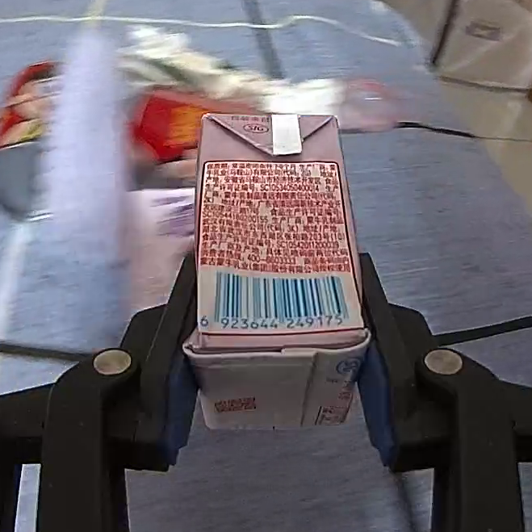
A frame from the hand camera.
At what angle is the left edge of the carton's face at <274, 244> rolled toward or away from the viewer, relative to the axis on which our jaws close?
4° toward
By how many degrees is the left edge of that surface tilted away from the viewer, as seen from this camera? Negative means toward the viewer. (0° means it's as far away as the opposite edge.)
-5
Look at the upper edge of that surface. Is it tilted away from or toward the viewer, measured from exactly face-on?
away
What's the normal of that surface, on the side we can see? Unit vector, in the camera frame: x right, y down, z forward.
[0.05, -0.55, -0.83]
